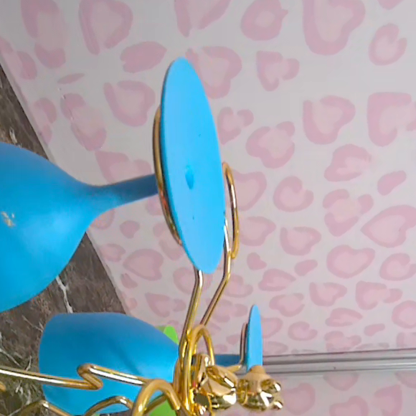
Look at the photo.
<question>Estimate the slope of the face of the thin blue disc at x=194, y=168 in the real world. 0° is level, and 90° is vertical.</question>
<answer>6 degrees</answer>
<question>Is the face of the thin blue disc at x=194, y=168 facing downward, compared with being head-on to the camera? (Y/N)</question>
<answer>N</answer>
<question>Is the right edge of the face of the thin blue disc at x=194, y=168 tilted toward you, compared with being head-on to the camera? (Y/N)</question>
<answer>N</answer>
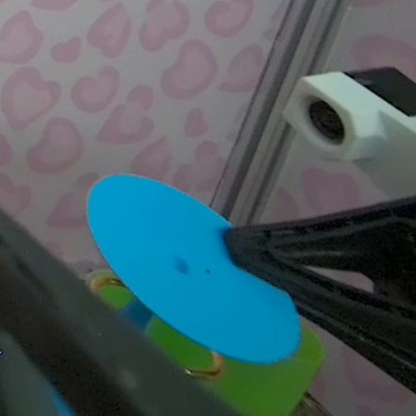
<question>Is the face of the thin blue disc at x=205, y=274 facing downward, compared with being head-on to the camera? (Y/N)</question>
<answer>N</answer>
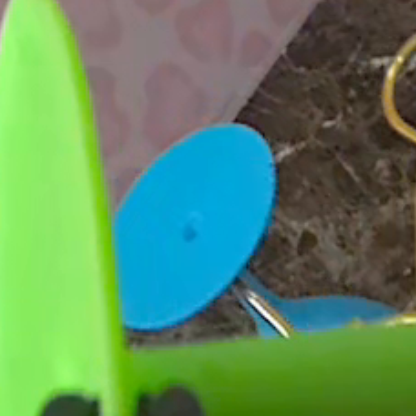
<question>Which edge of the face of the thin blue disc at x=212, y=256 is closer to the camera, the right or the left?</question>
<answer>right</answer>
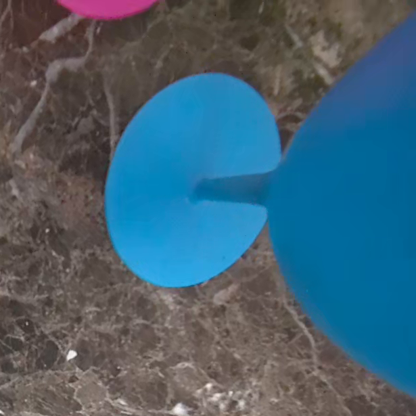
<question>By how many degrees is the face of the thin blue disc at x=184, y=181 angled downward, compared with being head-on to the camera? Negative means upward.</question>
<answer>1</answer>
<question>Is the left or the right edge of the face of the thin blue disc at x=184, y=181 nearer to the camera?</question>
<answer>left</answer>
